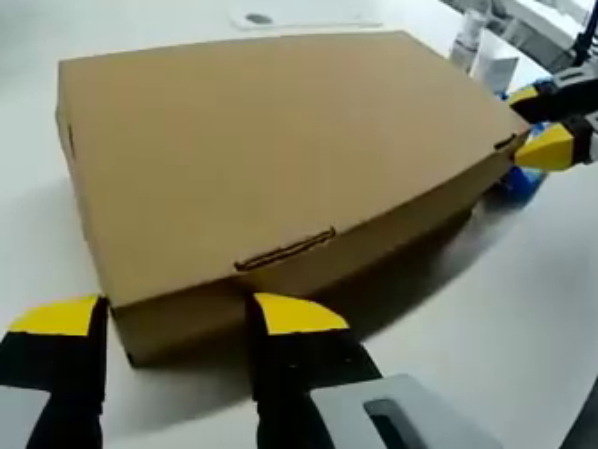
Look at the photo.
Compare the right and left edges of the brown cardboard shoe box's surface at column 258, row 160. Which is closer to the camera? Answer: left
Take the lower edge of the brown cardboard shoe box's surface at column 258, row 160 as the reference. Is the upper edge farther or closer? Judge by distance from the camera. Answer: farther
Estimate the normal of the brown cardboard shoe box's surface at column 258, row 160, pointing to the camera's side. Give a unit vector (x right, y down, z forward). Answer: [0.26, -0.60, -0.76]
